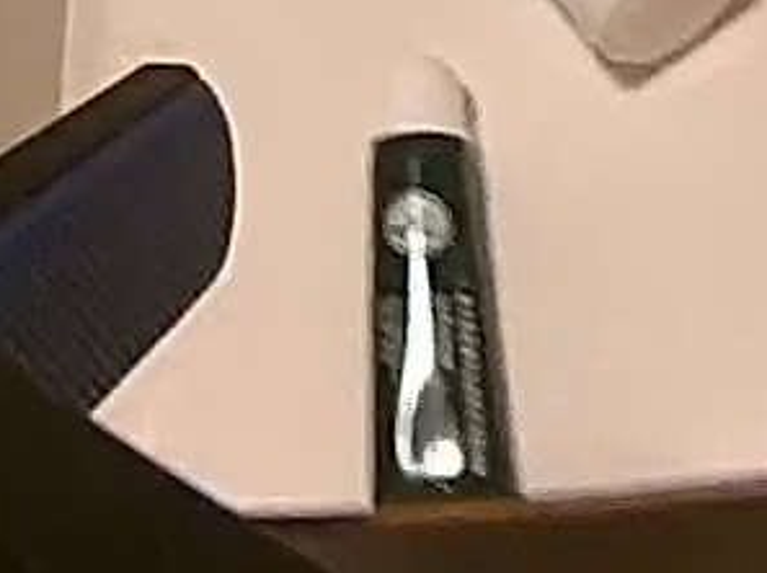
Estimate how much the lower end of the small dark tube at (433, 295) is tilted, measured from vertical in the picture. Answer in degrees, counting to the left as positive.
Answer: -3
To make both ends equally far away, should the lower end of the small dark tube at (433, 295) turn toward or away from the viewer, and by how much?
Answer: turn it 13° away from the viewer
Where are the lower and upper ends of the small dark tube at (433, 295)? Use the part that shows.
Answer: (445, 506) and (424, 84)
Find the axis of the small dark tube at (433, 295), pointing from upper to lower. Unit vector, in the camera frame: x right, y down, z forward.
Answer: x=0.02, y=0.98, z=-0.22
